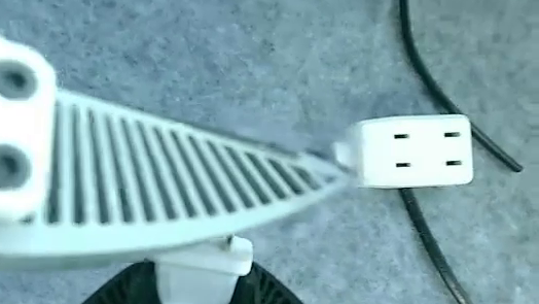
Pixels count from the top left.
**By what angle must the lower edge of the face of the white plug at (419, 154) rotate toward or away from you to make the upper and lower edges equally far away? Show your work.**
Normal (right, down, forward): x=0.20, y=-0.11, z=-0.97
Result: Turn it 7 degrees away from me.

